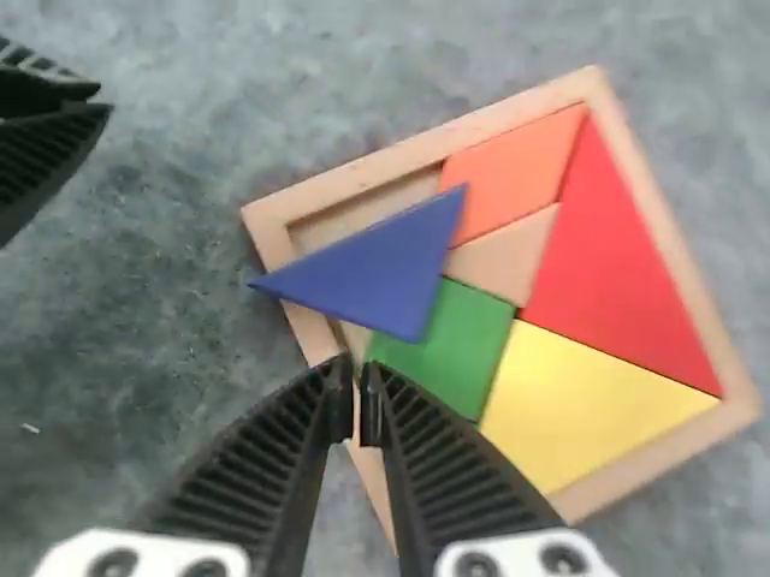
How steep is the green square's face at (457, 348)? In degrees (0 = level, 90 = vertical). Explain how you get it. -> Normal (right, down, forward): [0.07, -0.02, -1.00]
Up: [0.16, -0.06, -0.99]
Result: 6°
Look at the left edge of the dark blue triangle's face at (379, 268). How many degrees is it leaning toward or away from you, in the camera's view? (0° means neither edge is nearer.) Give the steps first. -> Normal (right, down, forward): [0.14, -0.13, -0.98]
Result: toward by 8°
